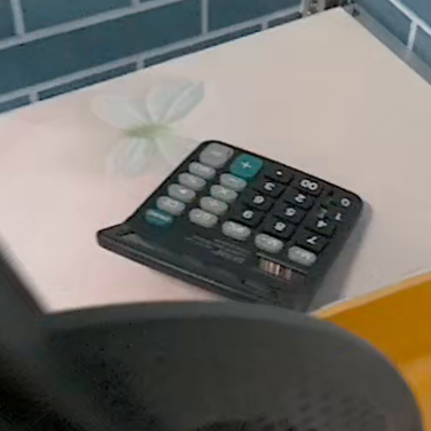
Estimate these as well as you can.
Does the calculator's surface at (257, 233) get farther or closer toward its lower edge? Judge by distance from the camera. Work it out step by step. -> Normal (right, down, forward): [0.07, -0.79, -0.61]
Result: Closer
